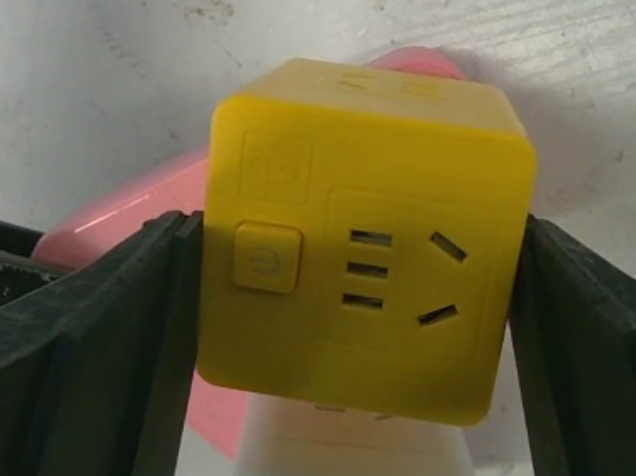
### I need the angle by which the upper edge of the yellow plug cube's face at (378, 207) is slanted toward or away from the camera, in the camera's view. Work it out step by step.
Normal (right, down, forward): x=-0.19, y=0.28, z=-0.94
Result: 14° toward

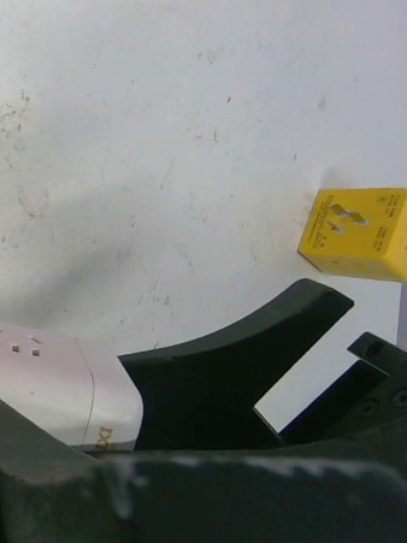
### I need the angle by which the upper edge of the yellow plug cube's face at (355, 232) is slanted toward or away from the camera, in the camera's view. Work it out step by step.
Normal (right, down, forward): x=-0.42, y=-0.28, z=-0.86
Result: 19° away

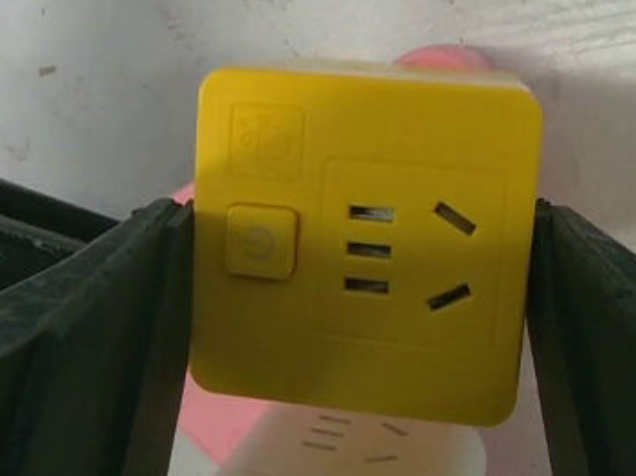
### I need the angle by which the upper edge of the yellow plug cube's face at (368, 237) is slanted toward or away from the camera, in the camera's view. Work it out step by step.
Normal (right, down, forward): x=-0.23, y=0.19, z=-0.95
Result: 11° toward

